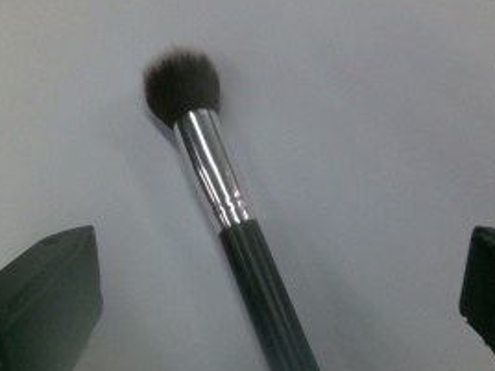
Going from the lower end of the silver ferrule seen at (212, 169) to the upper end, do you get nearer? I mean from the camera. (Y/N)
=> N
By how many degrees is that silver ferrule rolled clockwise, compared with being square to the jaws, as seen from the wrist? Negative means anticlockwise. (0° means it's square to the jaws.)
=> -26
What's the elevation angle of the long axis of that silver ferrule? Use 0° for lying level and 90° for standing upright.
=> 3 deg.
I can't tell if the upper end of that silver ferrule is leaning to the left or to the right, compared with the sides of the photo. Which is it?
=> Left.
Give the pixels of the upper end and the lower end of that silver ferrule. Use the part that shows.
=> (188, 112) and (235, 224)
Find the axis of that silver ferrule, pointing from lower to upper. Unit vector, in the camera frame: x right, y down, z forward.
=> (-0.38, -0.87, 0.30)
